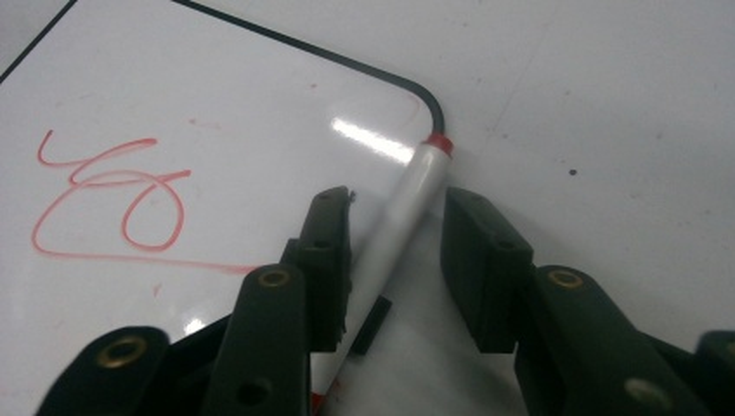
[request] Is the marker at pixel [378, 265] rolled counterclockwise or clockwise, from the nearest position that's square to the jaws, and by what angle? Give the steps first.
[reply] Ends: upper [441, 134]; lower [308, 408]
Axis, lower to upper (right, down, forward): x=0.44, y=-0.88, z=0.15
Fingers: x=-0.01, y=-0.31, z=0.95
Result: Clockwise by 29 deg.
